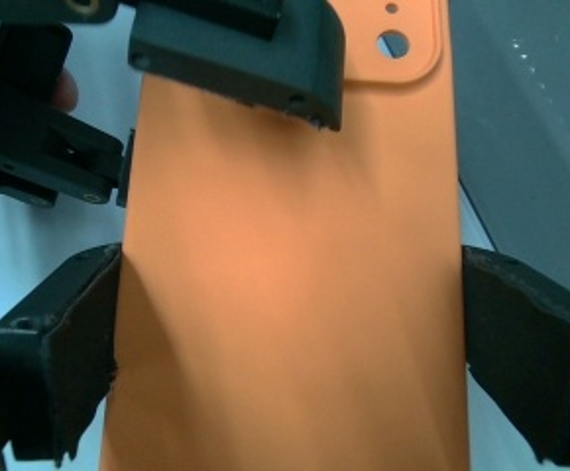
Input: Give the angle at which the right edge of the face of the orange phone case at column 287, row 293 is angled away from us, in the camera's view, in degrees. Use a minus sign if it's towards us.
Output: 5
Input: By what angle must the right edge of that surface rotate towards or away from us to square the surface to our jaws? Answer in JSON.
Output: {"turn": "away", "degrees": 1}
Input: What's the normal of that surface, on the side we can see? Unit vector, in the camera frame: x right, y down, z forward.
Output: x=0.08, y=-0.17, z=-0.98
